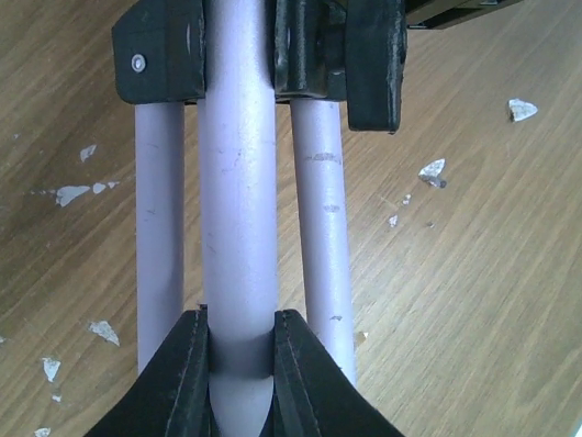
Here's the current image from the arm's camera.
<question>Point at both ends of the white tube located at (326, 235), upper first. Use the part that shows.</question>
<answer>(315, 97) and (337, 384)</answer>
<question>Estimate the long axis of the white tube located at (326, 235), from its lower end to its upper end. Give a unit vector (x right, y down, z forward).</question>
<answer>x=-0.07, y=-0.99, z=-0.10</answer>
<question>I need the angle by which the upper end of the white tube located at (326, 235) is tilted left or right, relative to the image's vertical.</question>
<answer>Left by 4 degrees.</answer>
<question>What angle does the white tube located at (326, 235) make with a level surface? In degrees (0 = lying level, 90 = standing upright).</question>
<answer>6 degrees.</answer>
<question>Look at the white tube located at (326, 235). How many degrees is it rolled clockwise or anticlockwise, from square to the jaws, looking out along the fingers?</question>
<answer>Anticlockwise by 4 degrees.</answer>
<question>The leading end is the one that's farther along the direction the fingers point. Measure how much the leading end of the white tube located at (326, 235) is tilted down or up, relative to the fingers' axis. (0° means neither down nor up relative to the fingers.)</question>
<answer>Up by 65 degrees.</answer>
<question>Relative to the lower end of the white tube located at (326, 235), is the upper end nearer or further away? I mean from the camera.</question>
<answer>Nearer.</answer>
